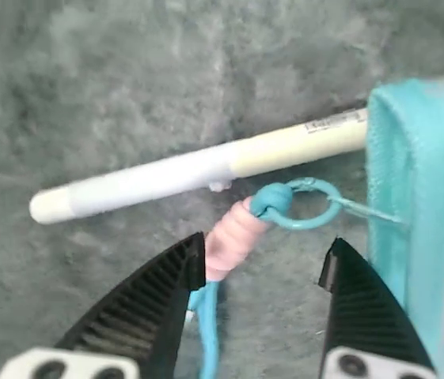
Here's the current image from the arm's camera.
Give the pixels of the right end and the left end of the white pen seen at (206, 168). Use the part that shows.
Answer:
(370, 125) and (30, 214)
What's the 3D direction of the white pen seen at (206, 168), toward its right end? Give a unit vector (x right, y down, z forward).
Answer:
[0.95, -0.24, -0.19]
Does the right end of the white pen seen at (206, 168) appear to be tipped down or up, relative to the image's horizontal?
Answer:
up
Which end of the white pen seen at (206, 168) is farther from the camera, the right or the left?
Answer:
the left end
